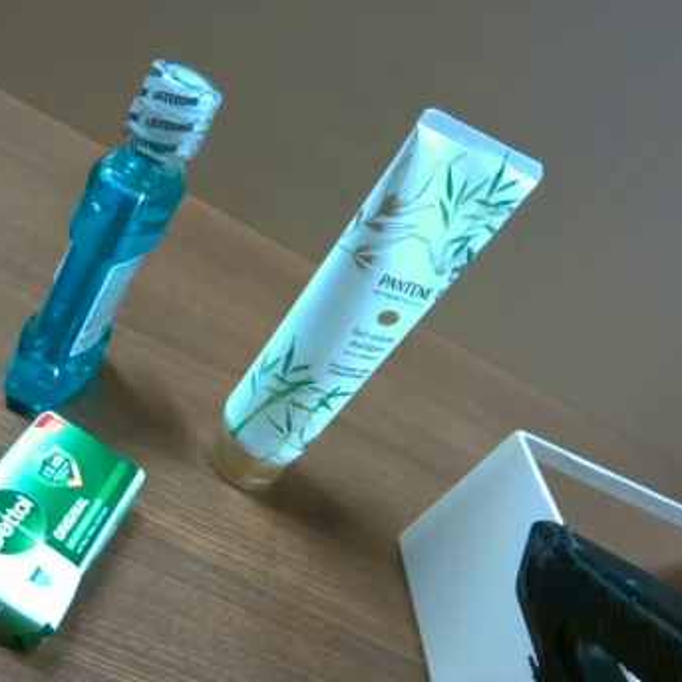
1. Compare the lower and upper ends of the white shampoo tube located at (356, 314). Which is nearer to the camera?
Upper.
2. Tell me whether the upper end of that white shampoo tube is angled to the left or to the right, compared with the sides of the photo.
Right.
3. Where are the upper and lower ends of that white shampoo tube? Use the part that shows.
(495, 134) and (227, 478)
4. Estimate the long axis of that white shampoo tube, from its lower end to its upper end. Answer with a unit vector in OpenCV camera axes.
[0.58, -0.75, -0.33]
